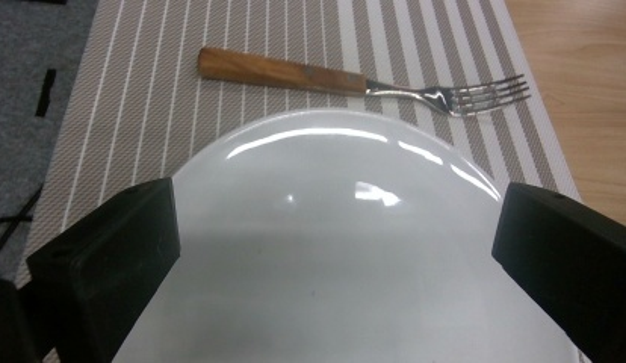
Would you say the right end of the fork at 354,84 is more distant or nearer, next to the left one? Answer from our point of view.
More distant.
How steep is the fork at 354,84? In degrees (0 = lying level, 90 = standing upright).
5 deg.
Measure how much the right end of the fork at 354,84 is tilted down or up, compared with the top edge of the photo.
Down by 9 deg.
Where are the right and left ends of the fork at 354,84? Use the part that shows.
525,110 and 198,61
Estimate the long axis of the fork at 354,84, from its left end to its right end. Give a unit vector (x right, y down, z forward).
[0.96, 0.06, 0.28]
